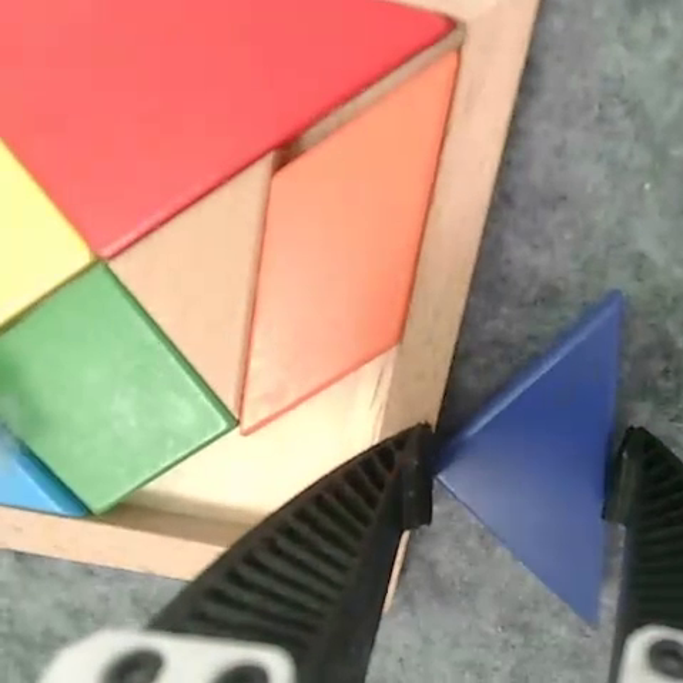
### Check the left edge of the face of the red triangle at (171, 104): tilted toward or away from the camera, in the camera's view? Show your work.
Normal (right, down, forward): (-0.24, 0.30, -0.92)
Result: away from the camera

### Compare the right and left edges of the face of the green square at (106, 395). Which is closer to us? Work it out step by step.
Normal (right, down, forward): (-0.23, 0.31, -0.92)
Result: the right edge

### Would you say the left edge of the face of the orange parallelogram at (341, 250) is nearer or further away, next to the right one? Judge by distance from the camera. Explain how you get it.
Normal (right, down, forward): (-0.23, 0.32, -0.92)
Result: further away

